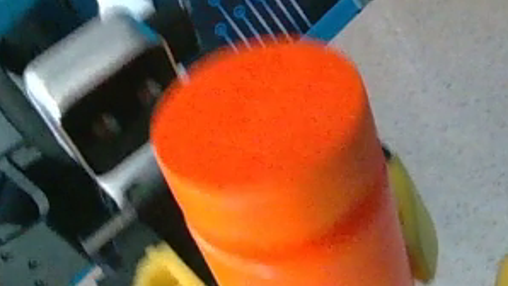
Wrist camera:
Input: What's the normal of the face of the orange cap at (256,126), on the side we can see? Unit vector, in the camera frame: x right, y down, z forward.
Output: (-0.23, -0.65, -0.73)
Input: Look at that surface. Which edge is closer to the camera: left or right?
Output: Right.
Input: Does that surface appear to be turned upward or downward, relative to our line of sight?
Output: Up.
